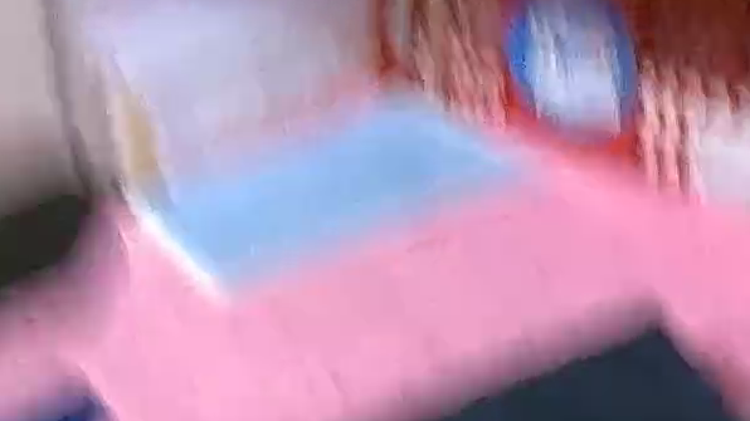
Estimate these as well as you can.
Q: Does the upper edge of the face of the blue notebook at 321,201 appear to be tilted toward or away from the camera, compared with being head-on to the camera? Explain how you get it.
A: Normal (right, down, forward): [-0.15, -0.90, -0.41]
Result: away
